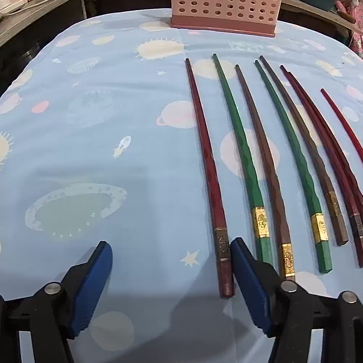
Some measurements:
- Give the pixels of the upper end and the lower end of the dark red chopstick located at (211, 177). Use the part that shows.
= (186, 58) and (227, 298)
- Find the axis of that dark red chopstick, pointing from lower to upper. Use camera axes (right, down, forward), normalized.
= [-0.07, -0.85, 0.52]
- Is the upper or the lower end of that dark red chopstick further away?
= the upper end
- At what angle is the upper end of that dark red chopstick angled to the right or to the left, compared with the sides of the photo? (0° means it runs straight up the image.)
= 10 degrees to the left
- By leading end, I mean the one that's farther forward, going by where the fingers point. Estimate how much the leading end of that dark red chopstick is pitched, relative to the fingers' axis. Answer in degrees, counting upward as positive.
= 43
